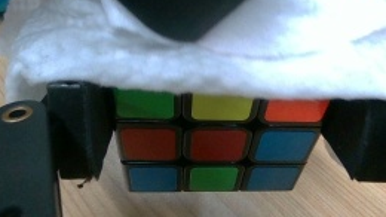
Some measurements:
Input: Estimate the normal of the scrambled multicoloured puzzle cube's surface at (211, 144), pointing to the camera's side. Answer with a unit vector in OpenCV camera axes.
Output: (0.05, 0.73, -0.68)
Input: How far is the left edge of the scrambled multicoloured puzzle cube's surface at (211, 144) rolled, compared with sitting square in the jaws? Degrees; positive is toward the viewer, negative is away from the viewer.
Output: 1
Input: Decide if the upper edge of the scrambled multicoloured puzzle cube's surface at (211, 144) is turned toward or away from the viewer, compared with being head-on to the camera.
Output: Toward.
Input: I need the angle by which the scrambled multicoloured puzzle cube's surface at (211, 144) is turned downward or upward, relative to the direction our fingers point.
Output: Down by 17°.
